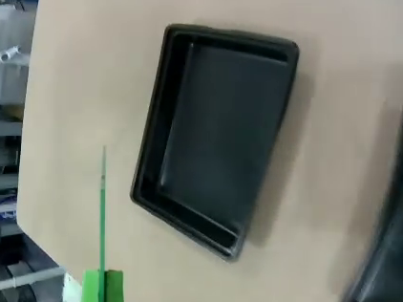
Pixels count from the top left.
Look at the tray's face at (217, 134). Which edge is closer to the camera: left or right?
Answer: right
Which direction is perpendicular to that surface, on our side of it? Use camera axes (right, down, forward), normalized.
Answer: [-0.57, -0.02, -0.82]
